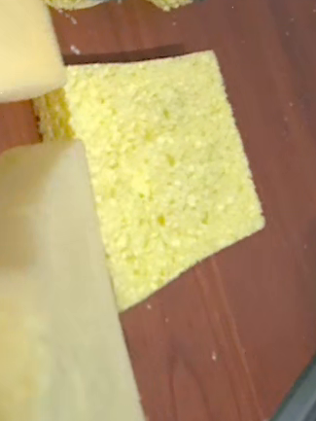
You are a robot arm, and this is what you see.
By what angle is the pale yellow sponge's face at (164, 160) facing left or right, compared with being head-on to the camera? 59° right
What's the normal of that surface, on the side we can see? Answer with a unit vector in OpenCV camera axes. x=0.84, y=-0.15, z=-0.52
